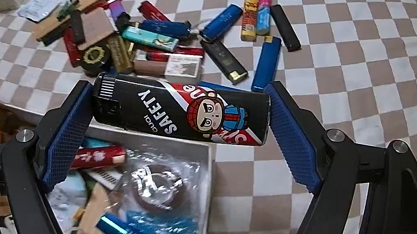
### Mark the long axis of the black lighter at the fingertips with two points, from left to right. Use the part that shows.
92,94 and 269,122

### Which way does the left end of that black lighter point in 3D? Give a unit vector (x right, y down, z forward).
[-0.99, -0.14, -0.03]

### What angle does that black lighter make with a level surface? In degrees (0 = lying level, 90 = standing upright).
9°

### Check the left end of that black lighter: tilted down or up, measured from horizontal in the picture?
up

